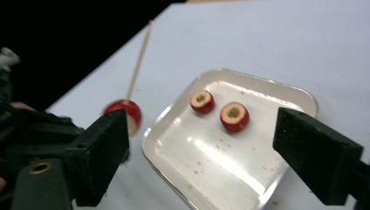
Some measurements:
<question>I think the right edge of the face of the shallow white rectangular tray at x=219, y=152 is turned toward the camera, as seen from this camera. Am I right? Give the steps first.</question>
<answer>Normal (right, down, forward): (-0.41, -0.62, -0.67)
Result: yes</answer>
